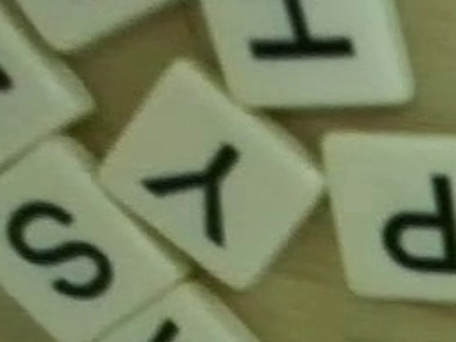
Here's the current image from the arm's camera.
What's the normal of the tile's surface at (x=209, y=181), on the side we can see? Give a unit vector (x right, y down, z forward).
x=-0.51, y=0.22, z=-0.83
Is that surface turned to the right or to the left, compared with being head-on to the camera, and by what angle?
32° left
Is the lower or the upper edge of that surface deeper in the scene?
Lower
